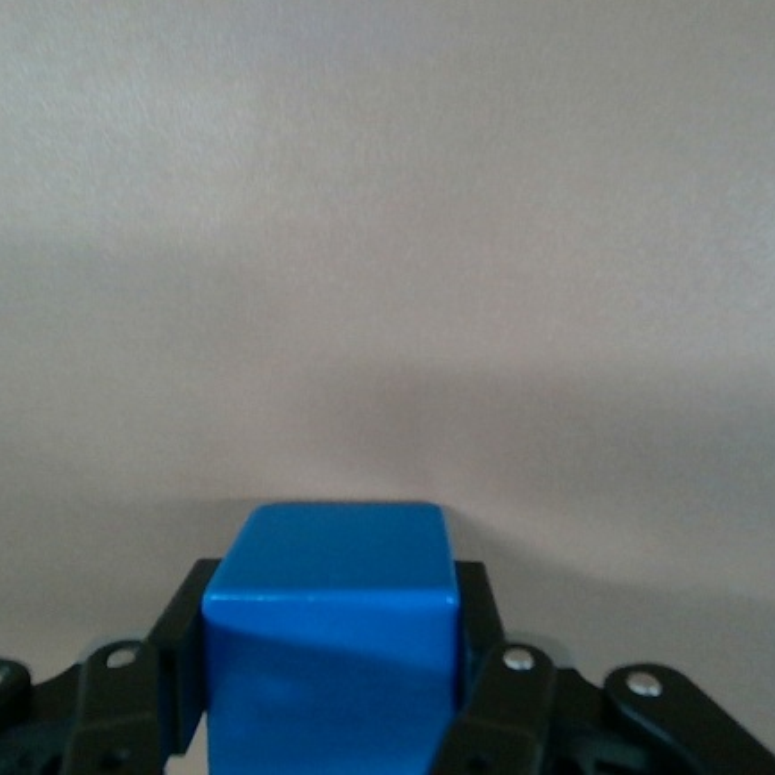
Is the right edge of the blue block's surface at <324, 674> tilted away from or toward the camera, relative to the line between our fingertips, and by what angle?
away by 1 deg

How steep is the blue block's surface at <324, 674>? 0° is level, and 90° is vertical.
4 deg

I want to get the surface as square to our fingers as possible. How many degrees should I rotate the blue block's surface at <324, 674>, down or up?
turn it up by 1 deg

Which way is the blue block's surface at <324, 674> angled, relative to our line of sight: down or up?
down

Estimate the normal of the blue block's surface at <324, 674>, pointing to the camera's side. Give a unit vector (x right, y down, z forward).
(0.02, 0.18, -0.98)

